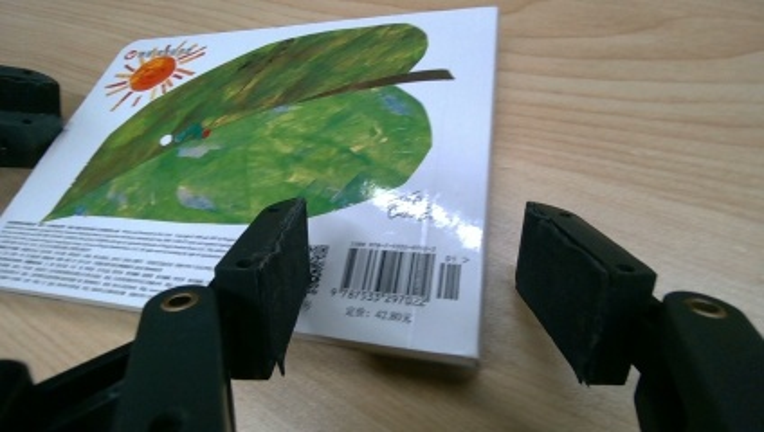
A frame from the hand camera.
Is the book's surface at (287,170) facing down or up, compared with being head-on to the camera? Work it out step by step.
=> Normal (right, down, forward): x=-0.19, y=-0.51, z=-0.84
Result: Up
